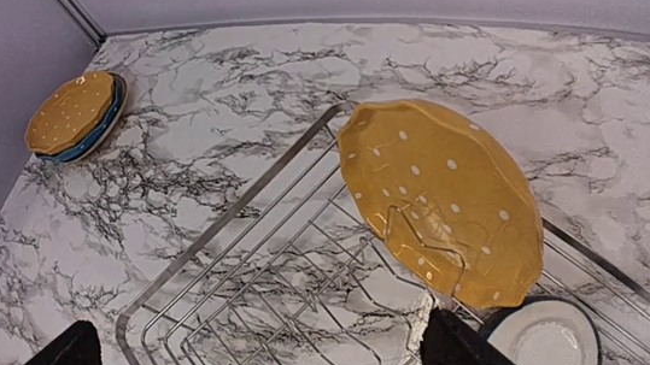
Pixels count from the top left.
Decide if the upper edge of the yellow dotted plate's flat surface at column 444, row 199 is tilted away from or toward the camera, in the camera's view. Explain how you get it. Normal (right, down, forward): [-0.74, 0.56, -0.38]
Result: Toward
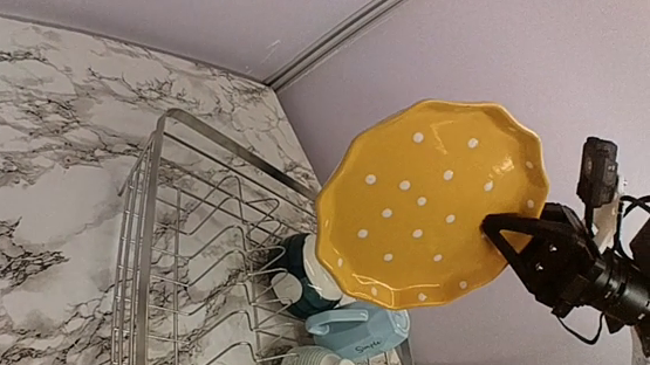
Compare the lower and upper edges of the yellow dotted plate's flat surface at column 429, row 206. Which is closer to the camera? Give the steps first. Normal (right, down, forward): [0.14, 0.46, -0.88]
Result: Upper
